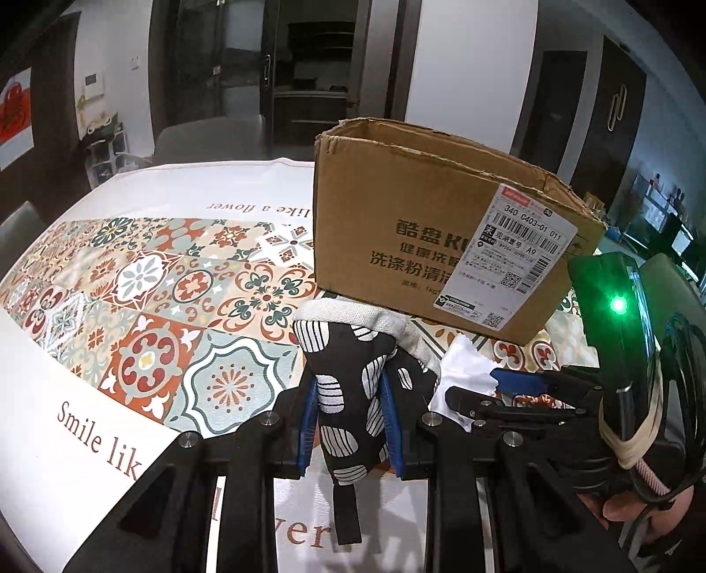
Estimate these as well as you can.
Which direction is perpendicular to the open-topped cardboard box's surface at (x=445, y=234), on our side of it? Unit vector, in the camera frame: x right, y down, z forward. x=-0.28, y=0.64, z=-0.71
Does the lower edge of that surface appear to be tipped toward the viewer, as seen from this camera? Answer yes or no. No.
